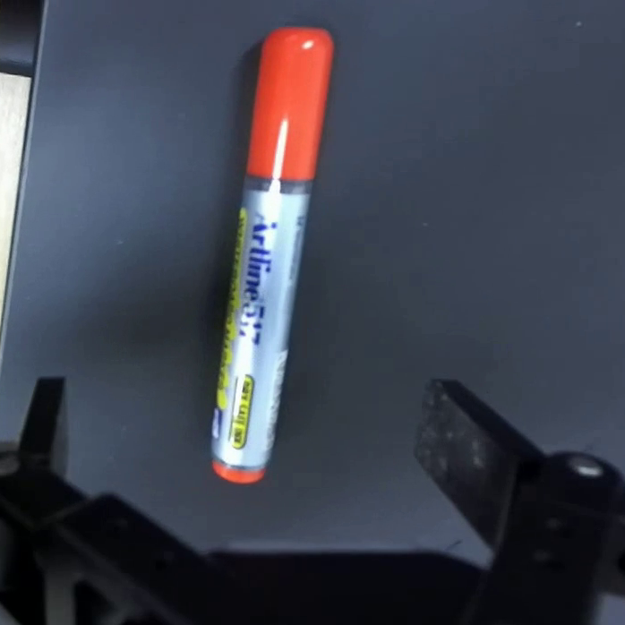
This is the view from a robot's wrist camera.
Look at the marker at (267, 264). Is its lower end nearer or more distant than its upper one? More distant
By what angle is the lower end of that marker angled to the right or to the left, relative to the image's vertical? 8 degrees left
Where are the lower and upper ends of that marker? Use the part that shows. (238, 483) and (299, 28)
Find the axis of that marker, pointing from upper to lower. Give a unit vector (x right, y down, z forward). [-0.14, 0.95, 0.29]
